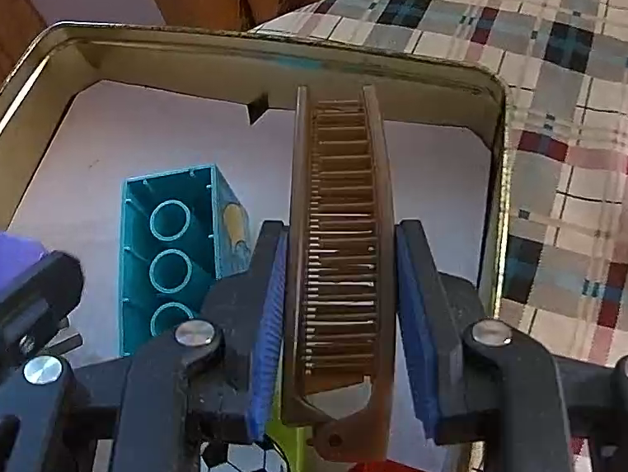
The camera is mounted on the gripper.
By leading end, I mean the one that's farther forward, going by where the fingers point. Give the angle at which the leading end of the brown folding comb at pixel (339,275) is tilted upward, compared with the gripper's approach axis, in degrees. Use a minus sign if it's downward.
39

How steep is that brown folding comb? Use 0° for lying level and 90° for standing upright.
0°

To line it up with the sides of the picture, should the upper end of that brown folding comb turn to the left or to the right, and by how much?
turn it left by 1°

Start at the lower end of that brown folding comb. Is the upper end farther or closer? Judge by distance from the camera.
farther

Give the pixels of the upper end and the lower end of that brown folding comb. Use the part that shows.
(342,86) and (336,460)

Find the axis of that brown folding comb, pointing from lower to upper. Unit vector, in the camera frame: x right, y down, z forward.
x=0.04, y=-0.93, z=0.36

